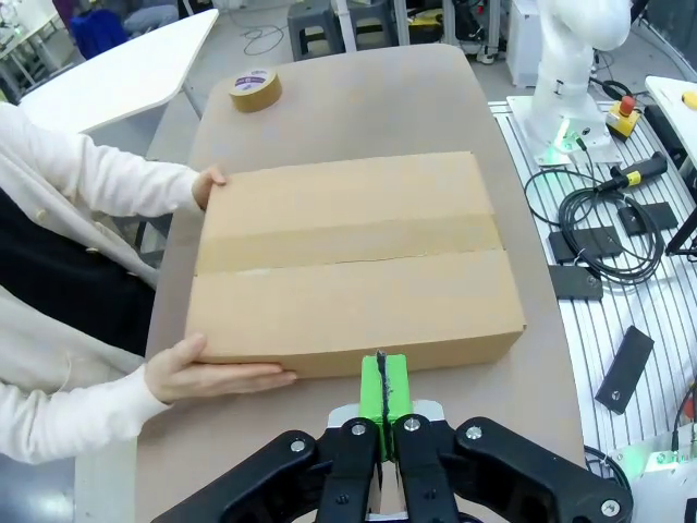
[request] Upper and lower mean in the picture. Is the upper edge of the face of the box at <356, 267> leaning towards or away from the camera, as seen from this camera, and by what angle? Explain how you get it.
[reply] Normal (right, down, forward): x=-0.15, y=-0.47, z=-0.87
Result: 27° away
